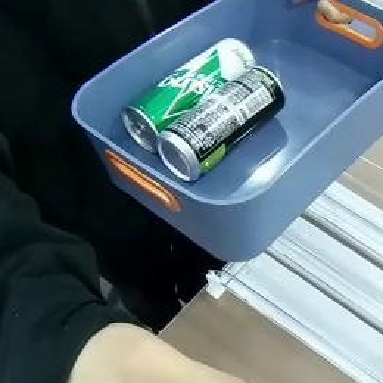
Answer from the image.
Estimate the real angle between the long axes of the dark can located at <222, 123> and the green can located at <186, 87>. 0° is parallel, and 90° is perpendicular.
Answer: 2 deg
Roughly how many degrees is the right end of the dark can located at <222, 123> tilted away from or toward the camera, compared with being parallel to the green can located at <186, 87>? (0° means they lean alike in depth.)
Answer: away by 2 deg
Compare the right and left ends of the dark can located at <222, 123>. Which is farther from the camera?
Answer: right
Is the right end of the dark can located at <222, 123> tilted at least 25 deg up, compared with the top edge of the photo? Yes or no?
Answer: yes
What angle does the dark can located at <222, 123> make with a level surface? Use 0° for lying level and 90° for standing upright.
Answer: 1 deg
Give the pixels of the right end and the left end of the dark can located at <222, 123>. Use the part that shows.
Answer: <278, 80> and <167, 167>
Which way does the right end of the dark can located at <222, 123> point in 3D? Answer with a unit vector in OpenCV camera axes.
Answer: x=0.71, y=-0.62, z=0.34
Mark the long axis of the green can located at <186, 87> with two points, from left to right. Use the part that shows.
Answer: <128, 131> and <247, 45>
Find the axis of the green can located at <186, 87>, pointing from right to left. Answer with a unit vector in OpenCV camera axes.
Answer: x=-0.72, y=0.62, z=-0.31
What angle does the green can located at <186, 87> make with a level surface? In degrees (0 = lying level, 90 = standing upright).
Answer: 0 deg
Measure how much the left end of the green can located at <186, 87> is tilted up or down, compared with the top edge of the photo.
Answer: down by 36 deg
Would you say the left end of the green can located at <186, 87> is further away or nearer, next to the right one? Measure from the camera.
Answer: nearer
